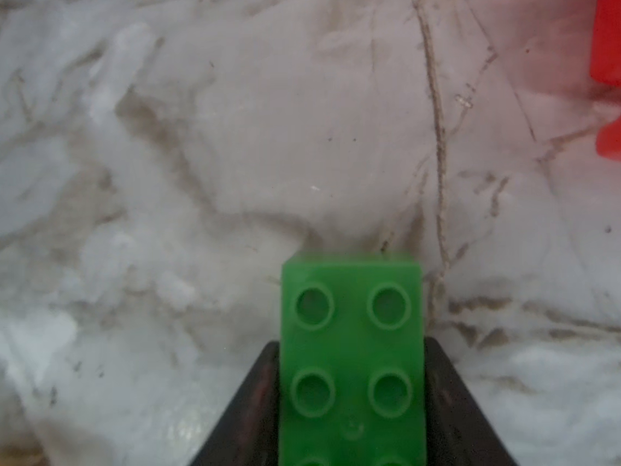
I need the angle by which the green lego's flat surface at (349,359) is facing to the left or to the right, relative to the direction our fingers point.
left by 3°
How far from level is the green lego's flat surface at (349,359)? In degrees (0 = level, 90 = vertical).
1°
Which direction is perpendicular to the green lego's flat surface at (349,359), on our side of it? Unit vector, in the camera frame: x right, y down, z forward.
x=-0.13, y=0.07, z=-0.99
